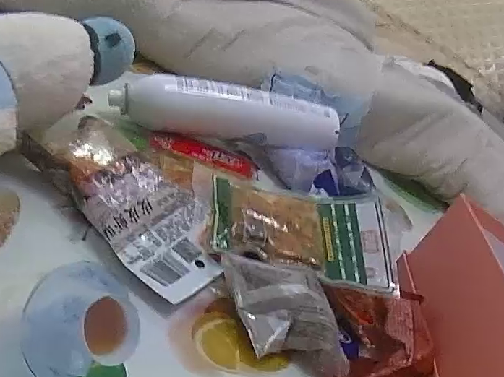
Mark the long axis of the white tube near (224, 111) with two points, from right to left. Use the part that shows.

(338, 135) and (108, 98)

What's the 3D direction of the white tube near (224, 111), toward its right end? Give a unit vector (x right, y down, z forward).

x=0.92, y=0.13, z=0.36

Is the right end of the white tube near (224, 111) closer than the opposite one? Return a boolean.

False

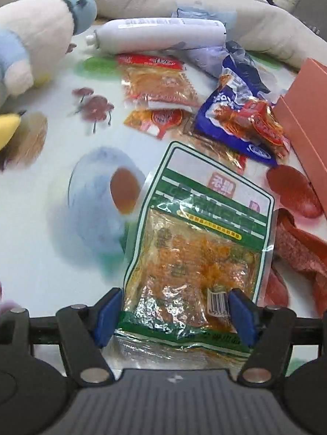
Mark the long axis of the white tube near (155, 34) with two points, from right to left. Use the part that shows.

(225, 35) and (86, 41)

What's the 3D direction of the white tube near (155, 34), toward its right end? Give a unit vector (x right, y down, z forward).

x=0.92, y=-0.27, z=0.28

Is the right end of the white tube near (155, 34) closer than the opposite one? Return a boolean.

False

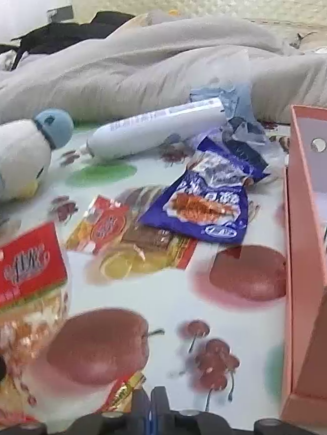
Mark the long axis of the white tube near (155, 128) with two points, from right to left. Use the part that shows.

(224, 110) and (87, 150)

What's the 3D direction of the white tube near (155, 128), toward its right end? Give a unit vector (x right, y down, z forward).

x=0.96, y=-0.28, z=-0.07

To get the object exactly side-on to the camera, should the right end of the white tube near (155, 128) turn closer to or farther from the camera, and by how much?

Turn it 1 degree farther from the camera

